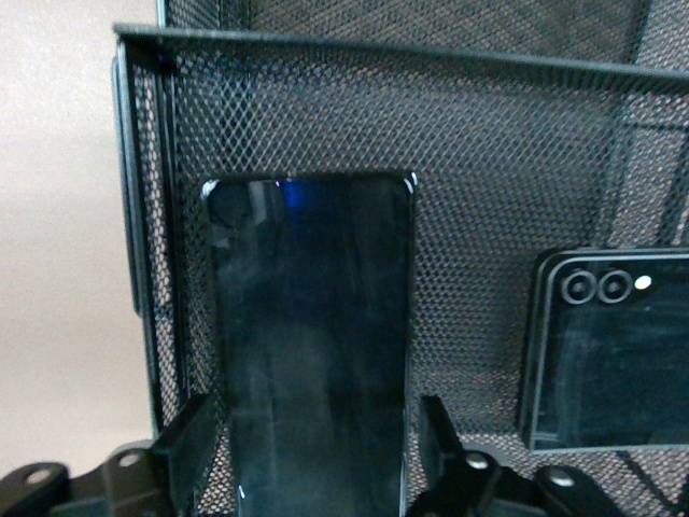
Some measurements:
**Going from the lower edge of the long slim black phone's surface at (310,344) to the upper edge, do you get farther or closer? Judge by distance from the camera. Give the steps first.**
Normal (right, down, forward): [0.00, 0.26, -0.97]
Result: closer

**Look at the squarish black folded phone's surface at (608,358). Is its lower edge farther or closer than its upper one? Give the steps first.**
Normal (right, down, forward): [0.03, 0.28, -0.96]
Result: farther

